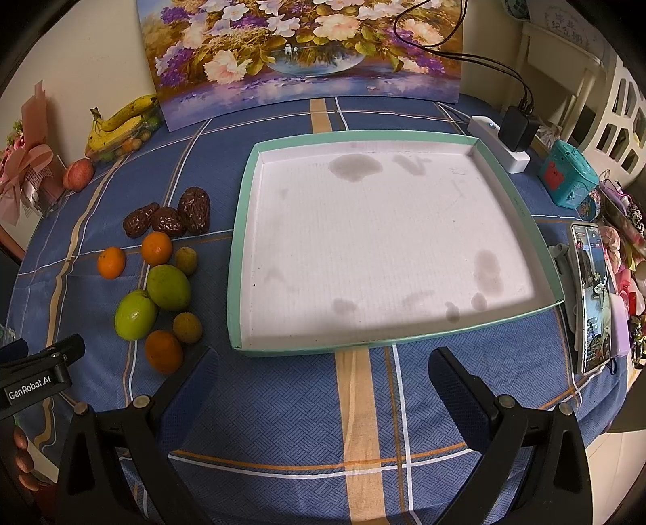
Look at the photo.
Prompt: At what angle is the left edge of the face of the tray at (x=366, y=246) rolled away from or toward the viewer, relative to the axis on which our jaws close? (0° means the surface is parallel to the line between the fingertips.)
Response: Away by 4°

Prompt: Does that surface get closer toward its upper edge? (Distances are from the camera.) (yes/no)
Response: No

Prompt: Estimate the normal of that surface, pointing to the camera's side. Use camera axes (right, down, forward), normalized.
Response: (-0.07, -0.47, -0.88)

